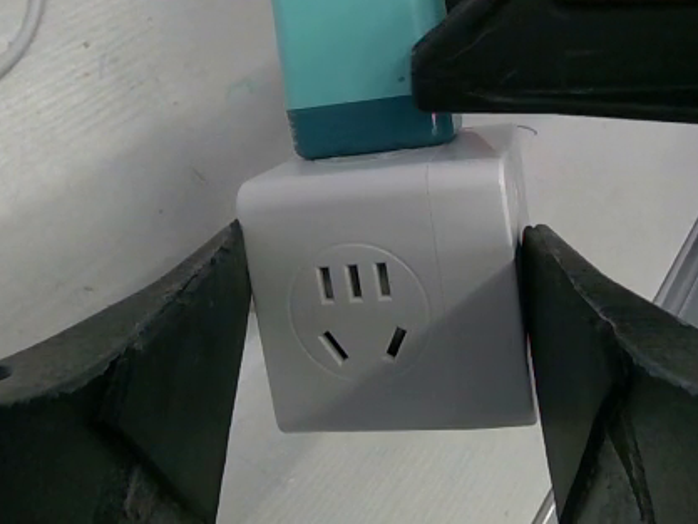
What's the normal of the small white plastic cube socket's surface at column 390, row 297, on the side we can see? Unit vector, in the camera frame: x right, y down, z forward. (-0.26, 0.27, -0.93)
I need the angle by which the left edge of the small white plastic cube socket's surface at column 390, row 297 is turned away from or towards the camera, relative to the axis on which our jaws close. away from the camera by 9°
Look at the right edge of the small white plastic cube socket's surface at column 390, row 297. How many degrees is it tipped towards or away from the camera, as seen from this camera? towards the camera by 12°
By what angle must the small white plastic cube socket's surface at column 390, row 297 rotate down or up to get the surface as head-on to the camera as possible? turn it up by 19°
